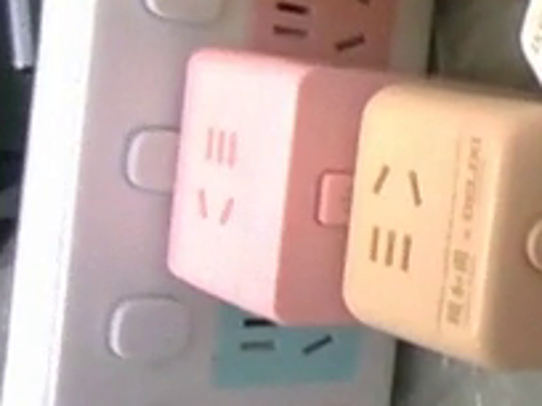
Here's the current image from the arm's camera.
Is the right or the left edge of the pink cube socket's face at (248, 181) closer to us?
right
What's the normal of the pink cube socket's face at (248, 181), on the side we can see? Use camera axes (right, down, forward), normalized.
[-0.92, -0.03, -0.39]
